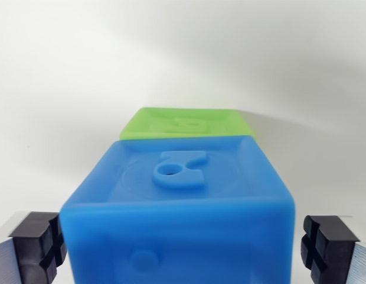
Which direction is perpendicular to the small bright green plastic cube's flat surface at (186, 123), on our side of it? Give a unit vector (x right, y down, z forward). (0.03, -0.95, -0.32)
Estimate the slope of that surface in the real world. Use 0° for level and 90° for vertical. 88 degrees
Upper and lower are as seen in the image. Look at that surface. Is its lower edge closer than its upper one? Yes
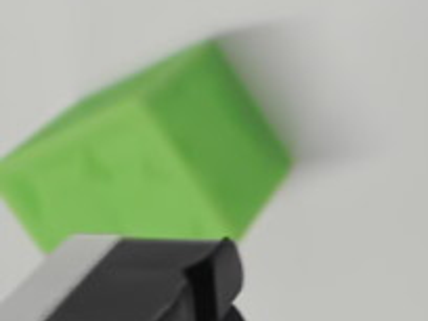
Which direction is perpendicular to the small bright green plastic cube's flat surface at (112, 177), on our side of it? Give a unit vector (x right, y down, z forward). (-0.38, 0.39, -0.84)
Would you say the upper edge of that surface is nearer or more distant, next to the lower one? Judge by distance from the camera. Nearer
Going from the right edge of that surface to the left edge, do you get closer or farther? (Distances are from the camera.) Farther
